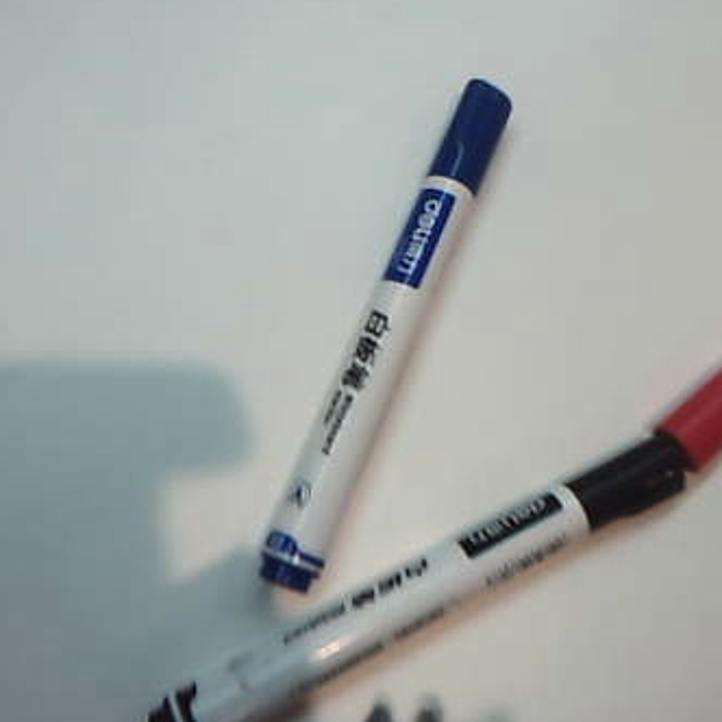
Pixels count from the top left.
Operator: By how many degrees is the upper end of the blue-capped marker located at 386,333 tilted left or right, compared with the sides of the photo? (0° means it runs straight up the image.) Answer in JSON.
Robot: {"direction": "right", "degrees": 24}
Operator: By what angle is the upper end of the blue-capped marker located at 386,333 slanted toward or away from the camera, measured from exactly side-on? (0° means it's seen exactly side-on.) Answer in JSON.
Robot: {"direction": "away", "degrees": 14}
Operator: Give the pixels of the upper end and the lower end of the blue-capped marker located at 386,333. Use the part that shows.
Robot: 494,86 and 277,583
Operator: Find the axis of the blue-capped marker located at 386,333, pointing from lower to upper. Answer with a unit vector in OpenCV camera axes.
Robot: (0.39, -0.90, 0.18)
